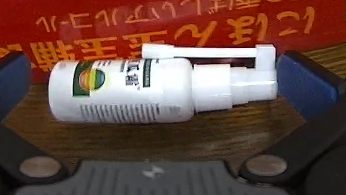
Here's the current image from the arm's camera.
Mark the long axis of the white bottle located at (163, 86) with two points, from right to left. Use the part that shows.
(277, 64) and (49, 101)
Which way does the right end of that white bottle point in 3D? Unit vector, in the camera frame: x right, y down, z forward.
(0.98, -0.17, 0.07)
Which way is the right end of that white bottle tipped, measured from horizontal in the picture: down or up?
up
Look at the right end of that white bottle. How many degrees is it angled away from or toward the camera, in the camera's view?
away by 3 degrees
